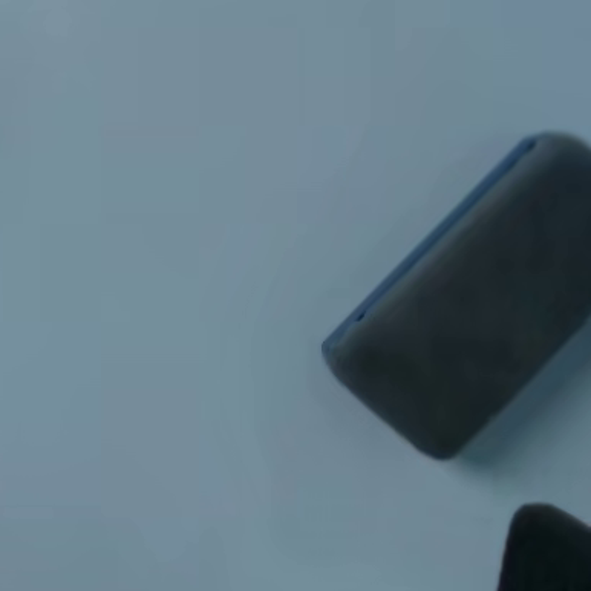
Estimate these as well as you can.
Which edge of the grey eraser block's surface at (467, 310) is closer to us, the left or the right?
the left edge

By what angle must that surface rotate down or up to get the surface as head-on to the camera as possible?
turn it up by 9 deg

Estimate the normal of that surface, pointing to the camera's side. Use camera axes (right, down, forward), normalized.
x=0.16, y=0.13, z=-0.98

